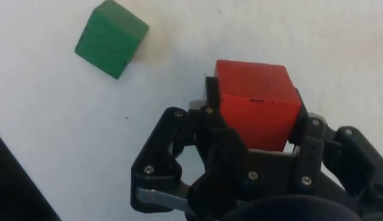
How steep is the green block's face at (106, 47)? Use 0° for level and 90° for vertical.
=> 2°
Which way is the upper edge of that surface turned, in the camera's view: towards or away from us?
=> Towards
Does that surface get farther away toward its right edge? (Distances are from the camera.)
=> No
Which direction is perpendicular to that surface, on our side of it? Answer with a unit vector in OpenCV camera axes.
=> [-0.08, 0.45, -0.89]
